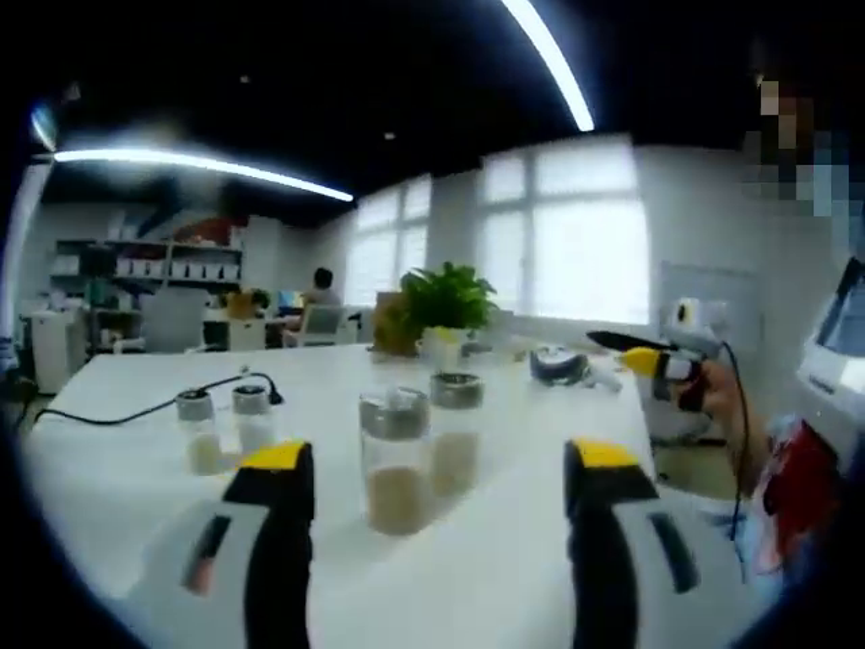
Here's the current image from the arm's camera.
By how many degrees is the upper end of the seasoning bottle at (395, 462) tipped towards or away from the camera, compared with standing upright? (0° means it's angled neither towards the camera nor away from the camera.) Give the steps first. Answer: Ends: upper (392, 388); lower (401, 534)
Axis, lower to upper (right, down, forward): x=0.00, y=-1.00, z=-0.01
Up: x=0.05, y=-1.00, z=-0.05
Result: away by 3°
